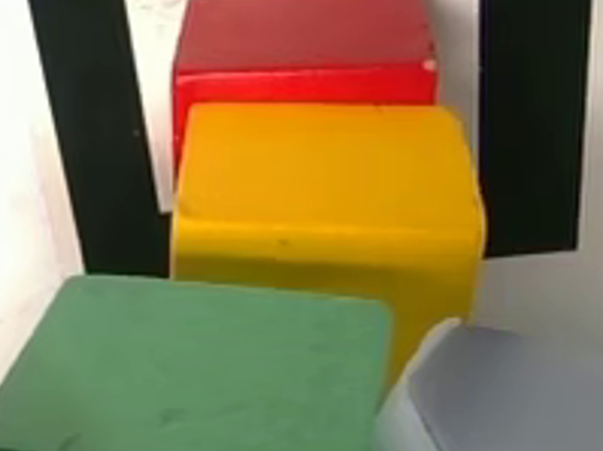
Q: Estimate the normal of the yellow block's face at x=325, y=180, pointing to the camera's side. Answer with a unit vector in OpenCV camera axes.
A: [0.05, -0.87, -0.49]
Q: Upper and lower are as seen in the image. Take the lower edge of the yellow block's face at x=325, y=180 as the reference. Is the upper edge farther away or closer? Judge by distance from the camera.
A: Farther away
